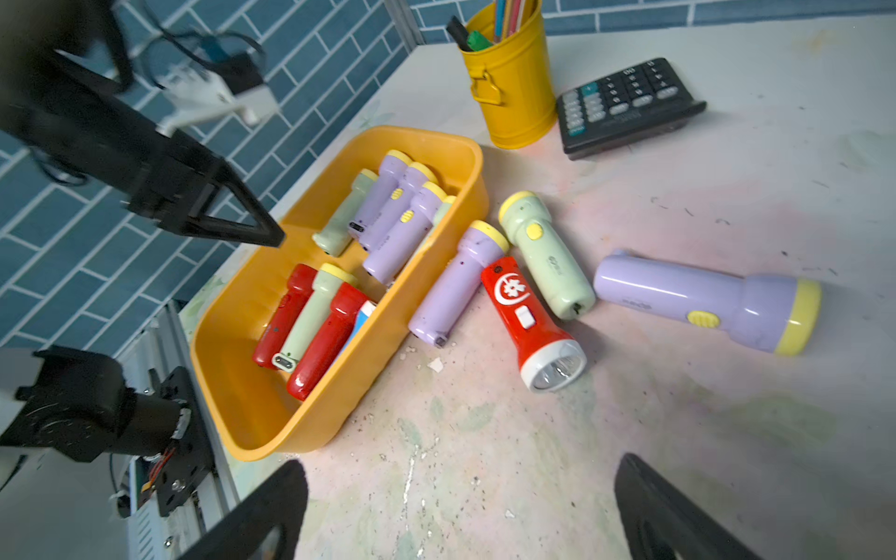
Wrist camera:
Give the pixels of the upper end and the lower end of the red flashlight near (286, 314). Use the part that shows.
(310, 266) and (259, 365)

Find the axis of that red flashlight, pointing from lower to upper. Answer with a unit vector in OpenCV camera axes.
x=0.38, y=-0.89, z=0.26

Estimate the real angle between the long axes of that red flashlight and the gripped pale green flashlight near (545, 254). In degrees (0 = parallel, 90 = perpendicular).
44°

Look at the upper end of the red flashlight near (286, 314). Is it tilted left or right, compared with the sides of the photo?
Right

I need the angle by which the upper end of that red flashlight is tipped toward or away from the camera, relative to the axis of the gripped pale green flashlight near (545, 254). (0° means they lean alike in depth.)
Toward the camera by 36°

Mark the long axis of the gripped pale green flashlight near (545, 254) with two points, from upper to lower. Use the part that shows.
(511, 195) and (580, 315)

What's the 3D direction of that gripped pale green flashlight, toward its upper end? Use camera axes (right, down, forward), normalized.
x=-0.28, y=-0.77, z=0.57

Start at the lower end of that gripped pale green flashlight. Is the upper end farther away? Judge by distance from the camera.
Yes

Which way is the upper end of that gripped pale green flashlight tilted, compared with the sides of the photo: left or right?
Left

